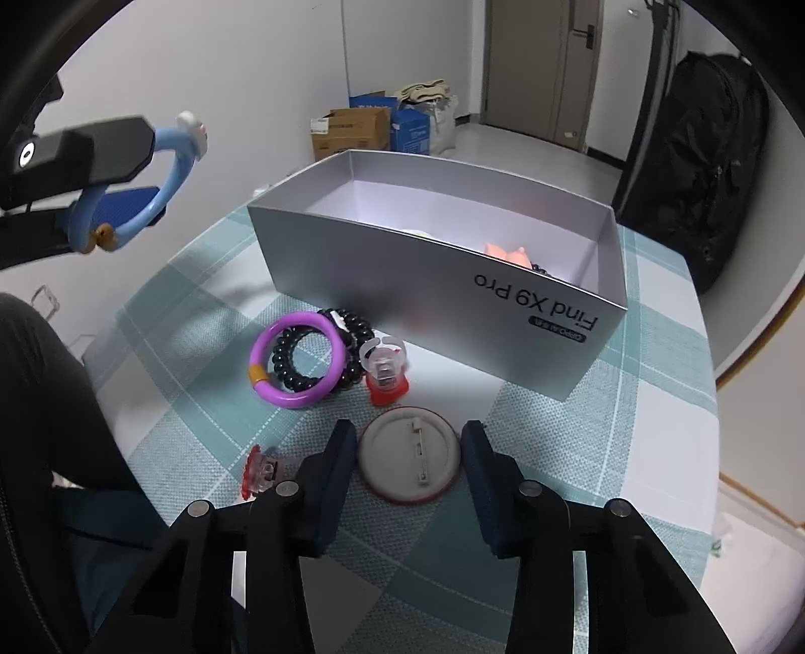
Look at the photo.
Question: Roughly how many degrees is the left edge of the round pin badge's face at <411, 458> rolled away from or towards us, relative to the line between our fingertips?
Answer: 1° away.

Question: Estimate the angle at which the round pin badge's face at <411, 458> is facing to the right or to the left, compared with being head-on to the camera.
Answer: 1° left.

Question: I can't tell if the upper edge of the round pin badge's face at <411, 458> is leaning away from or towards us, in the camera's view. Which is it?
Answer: Away.

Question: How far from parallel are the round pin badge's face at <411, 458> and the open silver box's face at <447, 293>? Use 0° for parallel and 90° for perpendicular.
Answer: 87°.

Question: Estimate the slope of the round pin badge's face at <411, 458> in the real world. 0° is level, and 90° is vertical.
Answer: 2°.

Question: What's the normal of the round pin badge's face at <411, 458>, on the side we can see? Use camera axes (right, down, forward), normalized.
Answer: (-0.04, -0.64, -0.77)

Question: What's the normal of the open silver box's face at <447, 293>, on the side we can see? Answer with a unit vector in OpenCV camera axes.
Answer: (-0.46, 0.66, -0.59)

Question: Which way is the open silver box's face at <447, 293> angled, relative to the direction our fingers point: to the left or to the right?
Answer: Left.

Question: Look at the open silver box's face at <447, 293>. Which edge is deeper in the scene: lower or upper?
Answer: Lower.

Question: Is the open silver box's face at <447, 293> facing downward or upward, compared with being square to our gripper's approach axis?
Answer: Down.

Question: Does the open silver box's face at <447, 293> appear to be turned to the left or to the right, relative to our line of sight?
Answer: Left.

